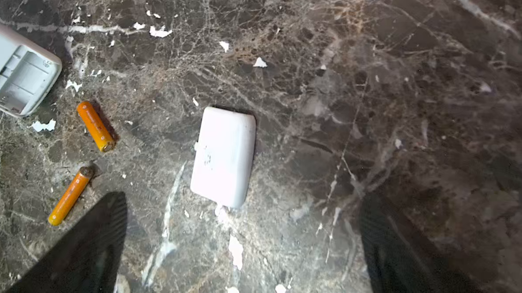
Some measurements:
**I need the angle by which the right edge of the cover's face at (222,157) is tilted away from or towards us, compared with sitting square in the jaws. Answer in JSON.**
{"direction": "towards", "degrees": 29}

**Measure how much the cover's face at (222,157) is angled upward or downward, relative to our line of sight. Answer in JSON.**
{"direction": "down", "degrees": 3}

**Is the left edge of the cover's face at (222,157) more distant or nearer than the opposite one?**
More distant

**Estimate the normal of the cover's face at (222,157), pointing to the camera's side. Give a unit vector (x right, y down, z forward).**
x=-0.42, y=0.03, z=-0.91

